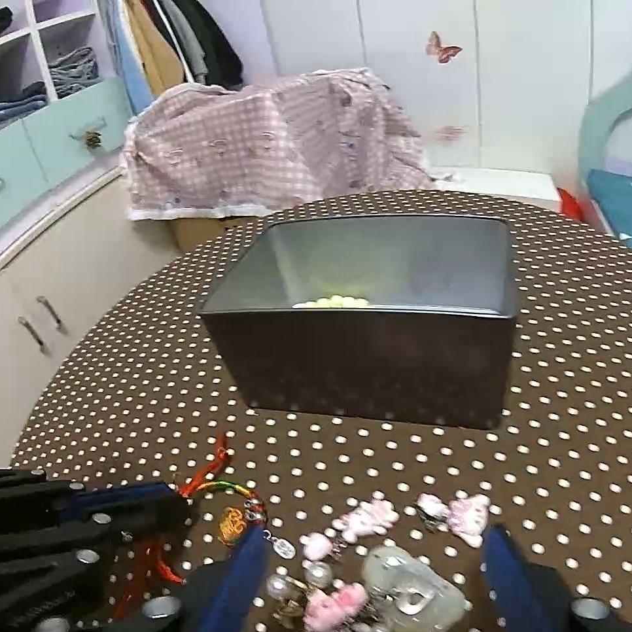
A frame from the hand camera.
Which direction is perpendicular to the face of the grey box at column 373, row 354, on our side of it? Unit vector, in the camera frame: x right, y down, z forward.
x=-0.30, y=0.62, z=-0.72
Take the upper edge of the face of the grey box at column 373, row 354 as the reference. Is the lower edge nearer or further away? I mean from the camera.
further away
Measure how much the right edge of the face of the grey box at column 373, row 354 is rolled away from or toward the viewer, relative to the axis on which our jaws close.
toward the viewer by 12 deg
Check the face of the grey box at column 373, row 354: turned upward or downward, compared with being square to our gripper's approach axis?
downward
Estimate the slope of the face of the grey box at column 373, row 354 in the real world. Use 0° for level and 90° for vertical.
90 deg
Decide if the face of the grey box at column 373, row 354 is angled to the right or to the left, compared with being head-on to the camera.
to the left
